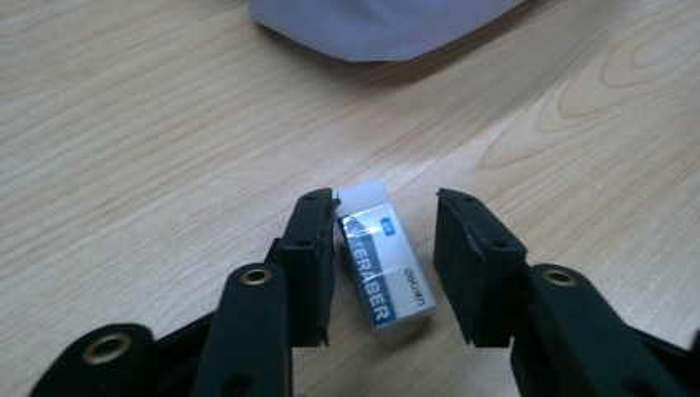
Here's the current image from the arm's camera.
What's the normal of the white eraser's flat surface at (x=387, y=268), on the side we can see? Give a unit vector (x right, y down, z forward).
(-0.01, -0.54, -0.84)
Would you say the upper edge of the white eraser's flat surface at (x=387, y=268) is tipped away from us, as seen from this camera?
yes
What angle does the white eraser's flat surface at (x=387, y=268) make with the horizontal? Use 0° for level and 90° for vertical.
3°
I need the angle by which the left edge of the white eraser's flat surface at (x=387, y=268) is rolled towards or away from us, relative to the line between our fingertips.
1° away
